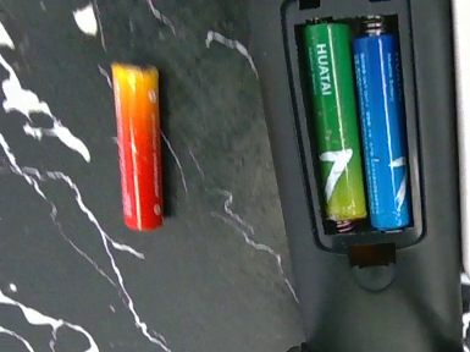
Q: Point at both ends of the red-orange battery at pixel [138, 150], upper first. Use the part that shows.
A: [130, 64] and [145, 230]
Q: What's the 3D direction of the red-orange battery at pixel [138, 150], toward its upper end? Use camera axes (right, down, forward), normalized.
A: x=0.04, y=-0.96, z=-0.28
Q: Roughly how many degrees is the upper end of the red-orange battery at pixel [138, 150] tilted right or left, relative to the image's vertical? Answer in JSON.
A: {"direction": "left", "degrees": 5}
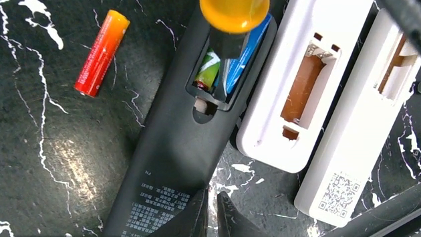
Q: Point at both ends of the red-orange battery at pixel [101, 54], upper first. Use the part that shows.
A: [120, 13] and [83, 92]
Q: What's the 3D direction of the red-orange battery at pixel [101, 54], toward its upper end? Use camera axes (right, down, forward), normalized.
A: x=0.45, y=-0.89, z=0.09
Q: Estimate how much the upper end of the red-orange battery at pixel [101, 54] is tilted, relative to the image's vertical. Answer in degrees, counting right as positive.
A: 25
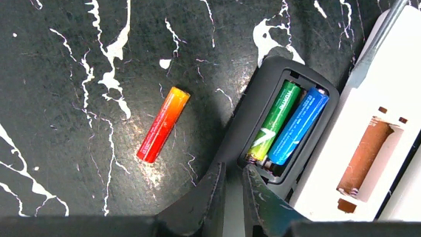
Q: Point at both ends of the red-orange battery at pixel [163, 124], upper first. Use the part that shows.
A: [182, 90] and [143, 160]
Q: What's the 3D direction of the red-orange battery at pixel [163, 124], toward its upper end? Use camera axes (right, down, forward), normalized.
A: x=0.51, y=-0.85, z=-0.14
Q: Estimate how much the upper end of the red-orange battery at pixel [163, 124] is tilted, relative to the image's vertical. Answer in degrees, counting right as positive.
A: 30
